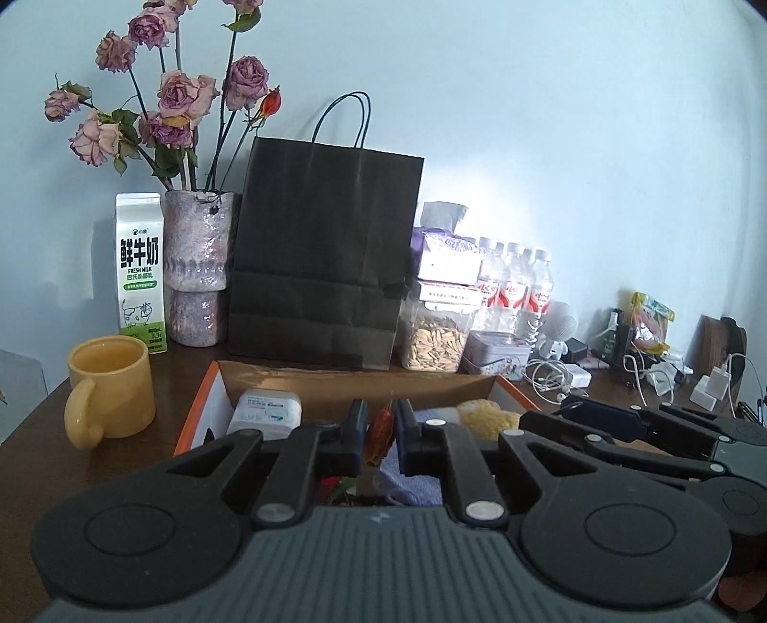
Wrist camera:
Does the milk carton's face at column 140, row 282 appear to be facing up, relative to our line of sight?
No.
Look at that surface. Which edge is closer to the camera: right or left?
Left.
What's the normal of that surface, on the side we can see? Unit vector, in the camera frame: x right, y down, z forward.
[0.73, 0.27, -0.63]
